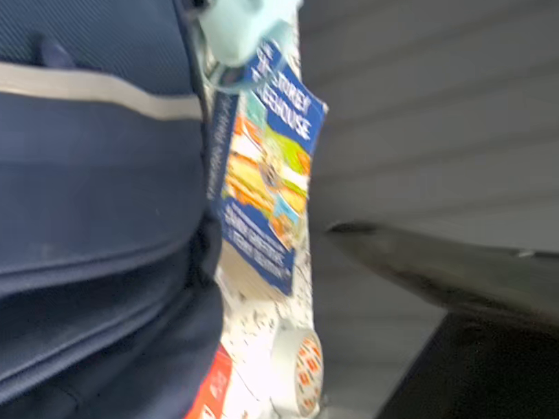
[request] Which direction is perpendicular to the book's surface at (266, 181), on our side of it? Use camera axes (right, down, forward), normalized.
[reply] x=0.91, y=-0.15, z=-0.39
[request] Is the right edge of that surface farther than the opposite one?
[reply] yep
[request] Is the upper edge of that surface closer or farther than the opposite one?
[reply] farther
